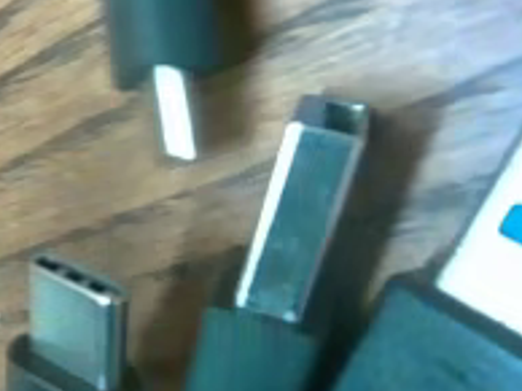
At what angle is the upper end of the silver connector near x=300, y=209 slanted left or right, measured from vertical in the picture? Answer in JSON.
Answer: {"direction": "right", "degrees": 18}
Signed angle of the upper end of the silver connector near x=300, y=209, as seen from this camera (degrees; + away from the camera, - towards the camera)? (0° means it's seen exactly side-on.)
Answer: -6
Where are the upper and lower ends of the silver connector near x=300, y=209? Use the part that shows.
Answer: x=335, y=98 and x=266, y=315
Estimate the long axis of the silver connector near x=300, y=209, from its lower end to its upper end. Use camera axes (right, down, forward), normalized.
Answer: [0.27, -0.96, -0.11]
